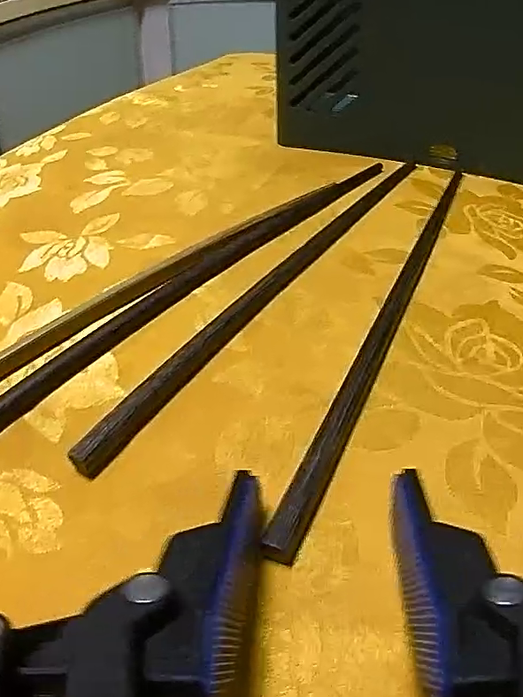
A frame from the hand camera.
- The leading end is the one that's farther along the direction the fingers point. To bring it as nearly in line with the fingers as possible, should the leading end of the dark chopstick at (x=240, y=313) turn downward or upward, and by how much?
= turn it downward by 25 degrees
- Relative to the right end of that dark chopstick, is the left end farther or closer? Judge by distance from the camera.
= closer
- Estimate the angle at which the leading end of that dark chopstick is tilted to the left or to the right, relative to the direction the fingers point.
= to the right by 30 degrees
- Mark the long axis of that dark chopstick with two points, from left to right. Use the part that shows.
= (x=76, y=469) and (x=412, y=165)
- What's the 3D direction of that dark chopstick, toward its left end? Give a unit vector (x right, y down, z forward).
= x=-0.54, y=0.56, z=-0.63
